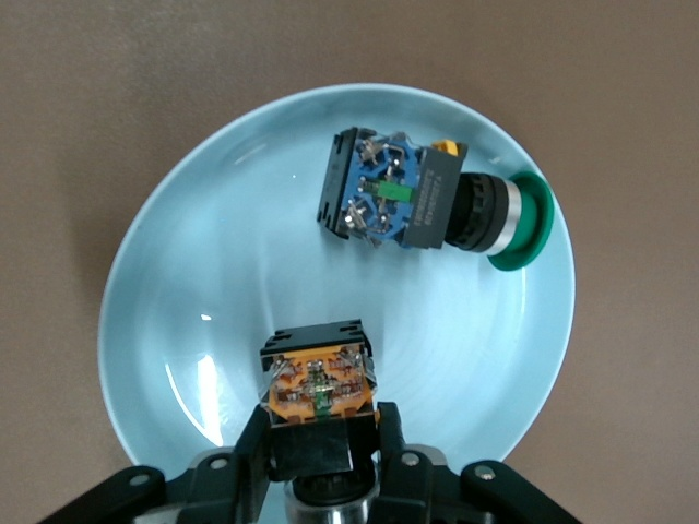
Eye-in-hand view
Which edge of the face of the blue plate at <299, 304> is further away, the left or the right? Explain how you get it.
Normal (right, down, forward): (0.29, 0.26, -0.92)
Result: Right.
